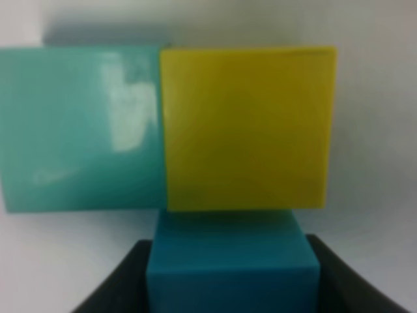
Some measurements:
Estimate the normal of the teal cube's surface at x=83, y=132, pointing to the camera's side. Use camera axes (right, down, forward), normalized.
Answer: [0.05, 0.28, -0.96]
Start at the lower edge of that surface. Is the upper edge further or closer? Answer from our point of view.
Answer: closer
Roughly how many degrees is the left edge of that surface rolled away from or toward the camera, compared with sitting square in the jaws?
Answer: 1 deg toward
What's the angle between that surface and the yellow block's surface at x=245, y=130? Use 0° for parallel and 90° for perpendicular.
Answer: 2 deg
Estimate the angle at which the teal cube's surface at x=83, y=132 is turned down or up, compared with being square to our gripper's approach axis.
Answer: 6 deg up
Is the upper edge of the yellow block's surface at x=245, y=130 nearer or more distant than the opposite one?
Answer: nearer
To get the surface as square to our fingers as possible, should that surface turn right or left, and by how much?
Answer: turn it 1 deg right
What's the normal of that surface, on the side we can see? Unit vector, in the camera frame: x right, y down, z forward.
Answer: [0.02, 0.28, -0.96]
